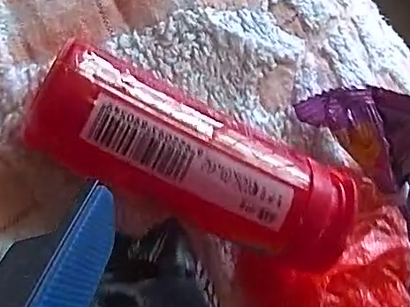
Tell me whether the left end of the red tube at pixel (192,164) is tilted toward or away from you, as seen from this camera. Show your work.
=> Ends: left (40,83); right (349,236)
Axis, right to left (right, down, forward): x=-0.86, y=-0.43, z=-0.29
Result: Toward me.
